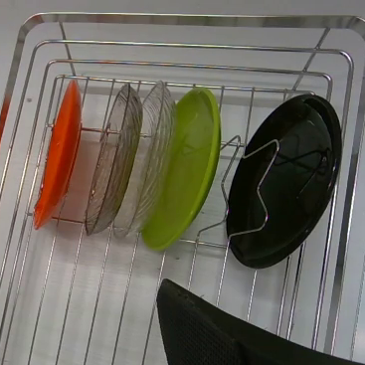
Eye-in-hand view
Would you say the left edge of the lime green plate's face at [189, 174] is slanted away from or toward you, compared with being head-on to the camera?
away
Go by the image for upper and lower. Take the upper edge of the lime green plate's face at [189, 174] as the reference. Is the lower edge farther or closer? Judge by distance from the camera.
closer
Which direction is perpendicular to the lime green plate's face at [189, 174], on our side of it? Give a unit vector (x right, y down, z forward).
[-0.86, -0.28, -0.43]
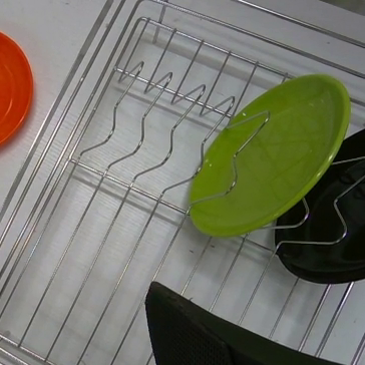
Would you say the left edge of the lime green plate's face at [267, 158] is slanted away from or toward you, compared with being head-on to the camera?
away
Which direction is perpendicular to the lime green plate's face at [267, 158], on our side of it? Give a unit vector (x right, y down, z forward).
[-0.71, -0.50, -0.49]
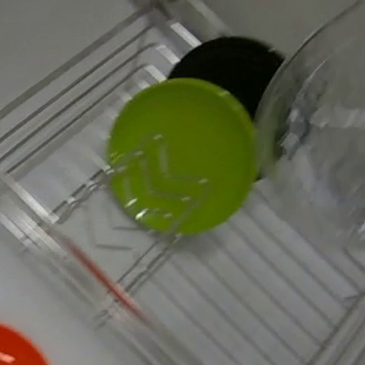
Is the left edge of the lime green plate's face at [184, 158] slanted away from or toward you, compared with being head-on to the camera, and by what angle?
away by 18 deg
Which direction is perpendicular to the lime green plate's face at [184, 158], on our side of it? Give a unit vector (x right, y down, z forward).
[-0.32, 0.21, -0.93]
